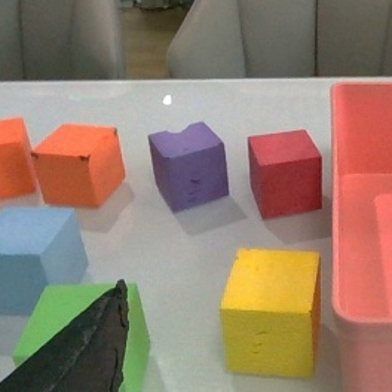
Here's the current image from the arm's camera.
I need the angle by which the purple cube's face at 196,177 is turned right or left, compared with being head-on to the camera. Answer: Right by 23 deg
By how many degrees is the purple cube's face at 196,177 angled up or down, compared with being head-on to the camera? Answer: Down by 30 deg
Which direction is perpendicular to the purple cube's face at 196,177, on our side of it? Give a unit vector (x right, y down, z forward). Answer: [0.34, 0.49, -0.80]
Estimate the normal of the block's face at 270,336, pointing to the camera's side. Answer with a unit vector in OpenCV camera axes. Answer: [-0.25, 0.57, -0.78]
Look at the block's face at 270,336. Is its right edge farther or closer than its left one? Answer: Closer
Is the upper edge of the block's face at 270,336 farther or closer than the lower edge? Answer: Closer
